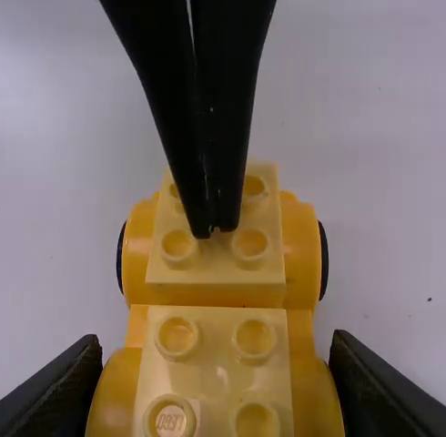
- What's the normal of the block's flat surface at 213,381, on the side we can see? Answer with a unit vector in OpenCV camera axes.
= (-0.04, -0.51, -0.86)
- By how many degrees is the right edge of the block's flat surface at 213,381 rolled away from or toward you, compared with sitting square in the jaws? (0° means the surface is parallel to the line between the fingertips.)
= toward me by 3°
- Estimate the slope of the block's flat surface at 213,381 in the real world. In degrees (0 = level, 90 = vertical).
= 2°
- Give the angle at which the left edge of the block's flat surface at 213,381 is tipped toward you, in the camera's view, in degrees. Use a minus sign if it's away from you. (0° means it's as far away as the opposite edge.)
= -4
